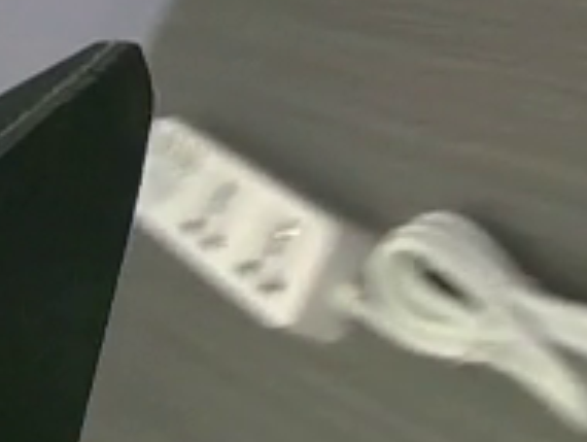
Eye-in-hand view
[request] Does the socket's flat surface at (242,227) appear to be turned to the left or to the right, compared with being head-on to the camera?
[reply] Left.
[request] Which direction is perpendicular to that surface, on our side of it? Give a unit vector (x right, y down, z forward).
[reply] x=-0.71, y=-0.26, z=-0.66
